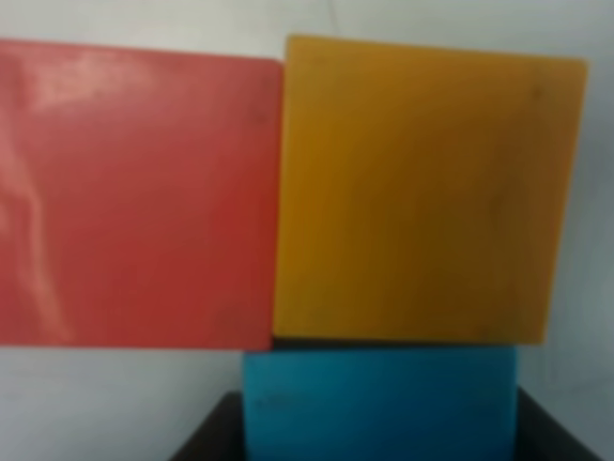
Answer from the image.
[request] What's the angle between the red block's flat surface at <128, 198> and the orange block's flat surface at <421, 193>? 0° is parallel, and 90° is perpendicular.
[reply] 1 deg
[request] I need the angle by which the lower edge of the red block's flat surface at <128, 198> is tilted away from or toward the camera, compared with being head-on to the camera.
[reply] 6 deg away from the camera
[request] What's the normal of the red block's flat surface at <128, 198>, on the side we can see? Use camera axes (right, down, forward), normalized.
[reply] x=-0.01, y=0.15, z=-0.99
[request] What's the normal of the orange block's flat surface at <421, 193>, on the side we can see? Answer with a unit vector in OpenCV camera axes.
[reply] x=0.00, y=0.15, z=-0.99
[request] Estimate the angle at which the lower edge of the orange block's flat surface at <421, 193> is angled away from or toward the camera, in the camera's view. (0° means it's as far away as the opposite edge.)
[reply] 6 deg away from the camera
